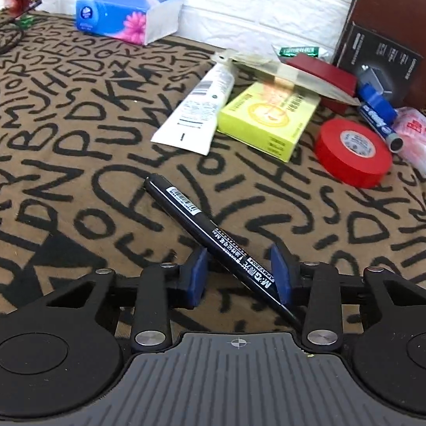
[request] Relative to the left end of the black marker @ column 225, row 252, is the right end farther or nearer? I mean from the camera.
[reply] Nearer
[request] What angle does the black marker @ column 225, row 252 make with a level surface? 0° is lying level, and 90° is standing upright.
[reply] 2 deg
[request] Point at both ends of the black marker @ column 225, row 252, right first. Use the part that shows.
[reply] column 304, row 326 and column 150, row 175
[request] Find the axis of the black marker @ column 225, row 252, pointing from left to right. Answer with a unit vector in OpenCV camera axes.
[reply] x=0.66, y=0.63, z=-0.41
